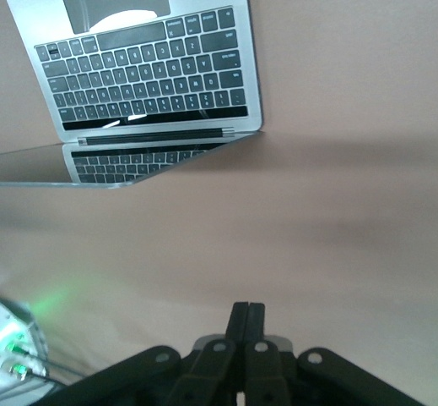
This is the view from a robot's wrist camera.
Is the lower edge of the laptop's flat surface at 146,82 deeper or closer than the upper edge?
Deeper.
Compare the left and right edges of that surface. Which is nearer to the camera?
The right edge.
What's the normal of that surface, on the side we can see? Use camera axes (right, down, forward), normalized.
(-0.47, 0.39, -0.79)
